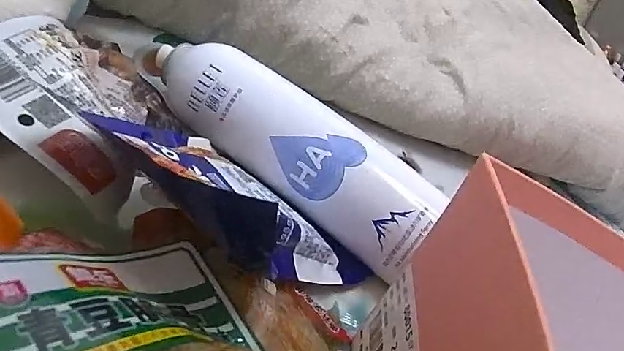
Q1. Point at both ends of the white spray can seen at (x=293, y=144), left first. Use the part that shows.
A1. (x=159, y=48) and (x=419, y=248)

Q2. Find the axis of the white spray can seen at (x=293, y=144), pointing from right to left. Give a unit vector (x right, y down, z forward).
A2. [-0.76, -0.60, 0.25]

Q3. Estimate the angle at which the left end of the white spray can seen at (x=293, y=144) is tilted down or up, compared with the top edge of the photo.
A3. 38° up

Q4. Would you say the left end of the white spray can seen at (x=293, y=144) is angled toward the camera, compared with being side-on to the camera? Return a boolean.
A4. false

